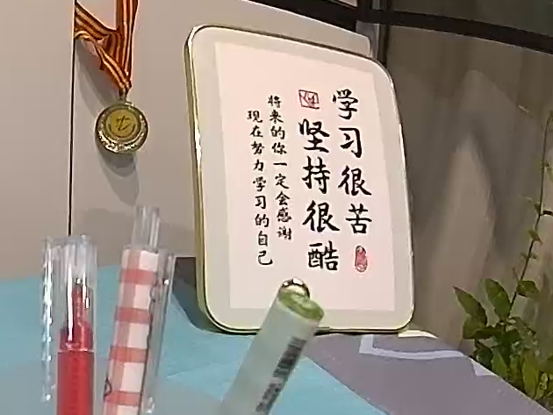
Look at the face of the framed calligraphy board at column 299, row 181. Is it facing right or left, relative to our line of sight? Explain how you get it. Normal (right, down, forward): (0.44, -0.19, -0.88)
Result: right
